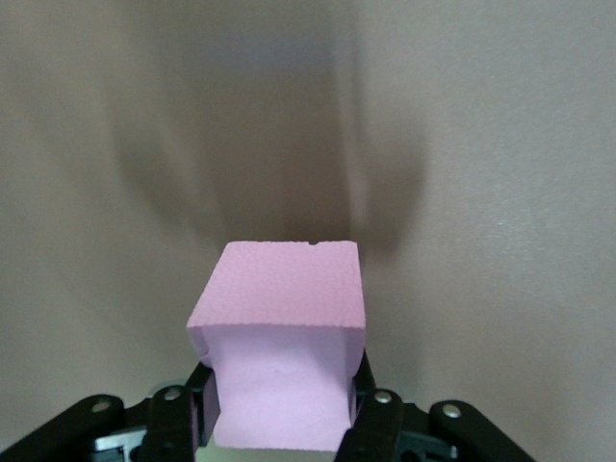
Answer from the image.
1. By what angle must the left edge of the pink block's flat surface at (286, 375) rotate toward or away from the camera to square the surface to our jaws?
turn it 3° toward the camera
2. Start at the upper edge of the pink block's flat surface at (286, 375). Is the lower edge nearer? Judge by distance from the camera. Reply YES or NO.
NO
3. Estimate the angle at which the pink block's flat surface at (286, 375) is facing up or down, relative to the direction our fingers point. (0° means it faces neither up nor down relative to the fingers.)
21° down
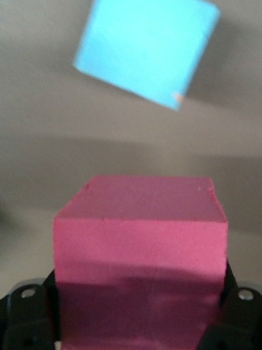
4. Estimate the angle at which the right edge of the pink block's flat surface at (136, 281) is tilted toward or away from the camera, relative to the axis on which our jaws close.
0°
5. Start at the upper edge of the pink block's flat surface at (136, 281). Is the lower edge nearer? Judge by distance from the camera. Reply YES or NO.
NO
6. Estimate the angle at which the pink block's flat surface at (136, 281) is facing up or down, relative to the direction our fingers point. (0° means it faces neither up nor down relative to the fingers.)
3° down
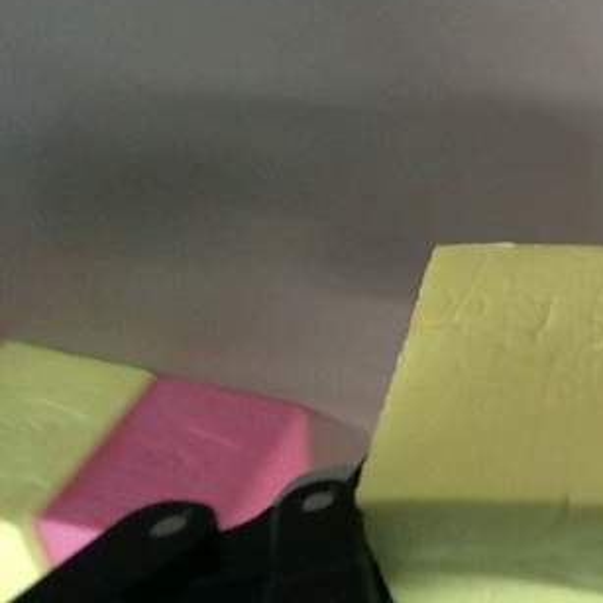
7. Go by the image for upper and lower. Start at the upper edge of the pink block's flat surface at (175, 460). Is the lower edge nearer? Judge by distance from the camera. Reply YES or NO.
YES
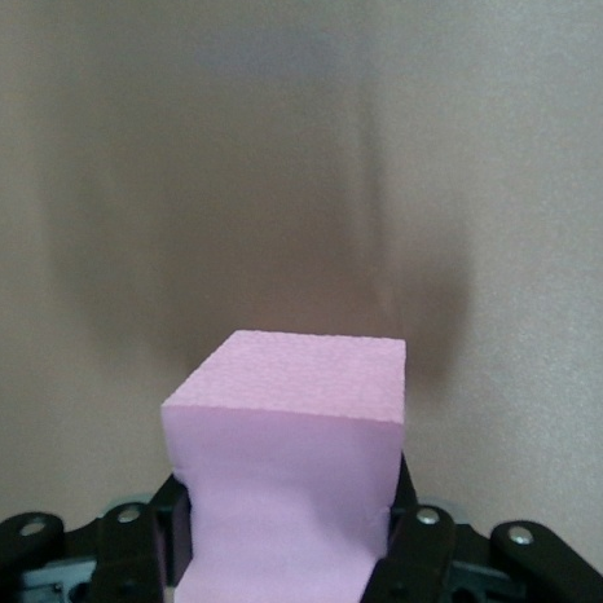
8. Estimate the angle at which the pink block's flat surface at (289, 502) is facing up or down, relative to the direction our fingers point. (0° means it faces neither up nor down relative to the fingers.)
11° down
